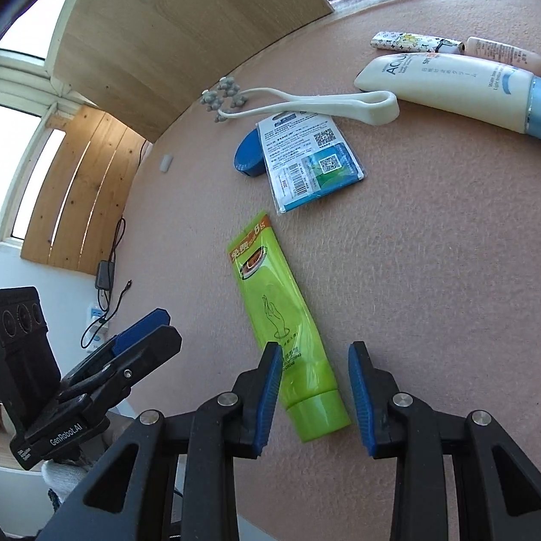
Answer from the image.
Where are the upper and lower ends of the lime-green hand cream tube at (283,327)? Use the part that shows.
(240,220) and (332,432)
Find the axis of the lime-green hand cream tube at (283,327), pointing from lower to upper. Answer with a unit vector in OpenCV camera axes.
(-0.31, -0.71, 0.63)
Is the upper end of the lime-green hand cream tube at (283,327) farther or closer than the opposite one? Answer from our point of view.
farther
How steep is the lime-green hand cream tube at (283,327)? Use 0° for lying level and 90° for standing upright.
4°
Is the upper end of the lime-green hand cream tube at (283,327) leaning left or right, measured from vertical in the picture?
left
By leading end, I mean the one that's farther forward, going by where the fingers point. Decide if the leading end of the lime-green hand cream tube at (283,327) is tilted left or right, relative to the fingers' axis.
left
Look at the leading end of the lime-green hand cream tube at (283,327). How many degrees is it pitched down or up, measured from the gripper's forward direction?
up by 38°
